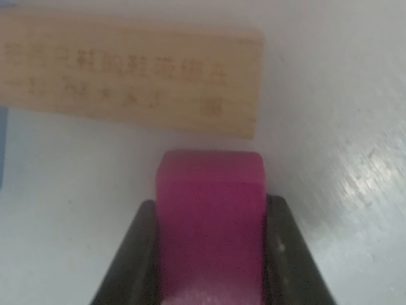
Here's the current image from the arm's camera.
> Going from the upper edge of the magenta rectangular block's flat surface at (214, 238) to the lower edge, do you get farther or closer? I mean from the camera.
Farther
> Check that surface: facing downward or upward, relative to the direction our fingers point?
Up
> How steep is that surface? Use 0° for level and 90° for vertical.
8 degrees
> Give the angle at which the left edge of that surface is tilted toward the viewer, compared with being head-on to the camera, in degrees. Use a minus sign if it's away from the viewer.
2
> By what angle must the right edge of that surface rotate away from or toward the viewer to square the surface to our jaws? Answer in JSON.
{"turn": "away", "degrees": 4}
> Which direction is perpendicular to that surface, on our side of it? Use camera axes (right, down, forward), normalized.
x=0.01, y=0.38, z=-0.92
